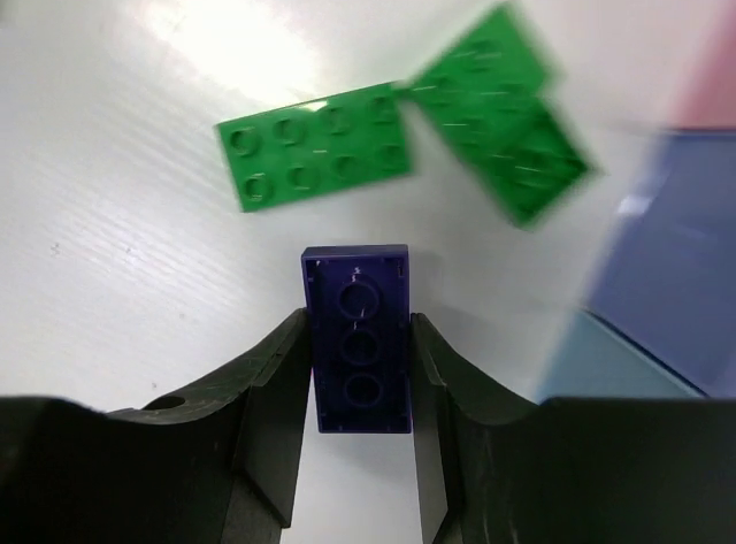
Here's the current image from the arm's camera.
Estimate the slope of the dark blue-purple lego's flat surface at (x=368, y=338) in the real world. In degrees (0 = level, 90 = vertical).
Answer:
3°
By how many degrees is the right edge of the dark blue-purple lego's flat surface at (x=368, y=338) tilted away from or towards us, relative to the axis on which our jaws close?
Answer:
away by 3°
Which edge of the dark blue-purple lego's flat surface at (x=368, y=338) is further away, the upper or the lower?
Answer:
lower
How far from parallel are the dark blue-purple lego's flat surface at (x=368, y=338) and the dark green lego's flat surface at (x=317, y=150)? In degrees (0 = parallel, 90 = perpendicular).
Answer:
2°
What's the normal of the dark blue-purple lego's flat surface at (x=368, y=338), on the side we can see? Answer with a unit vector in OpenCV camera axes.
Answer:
(0.01, 0.24, -0.97)
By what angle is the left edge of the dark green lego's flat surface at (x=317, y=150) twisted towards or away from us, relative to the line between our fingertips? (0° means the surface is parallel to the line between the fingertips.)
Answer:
towards by 4°
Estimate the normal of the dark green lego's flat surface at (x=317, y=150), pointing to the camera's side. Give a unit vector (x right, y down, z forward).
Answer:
(0.04, 0.20, -0.98)
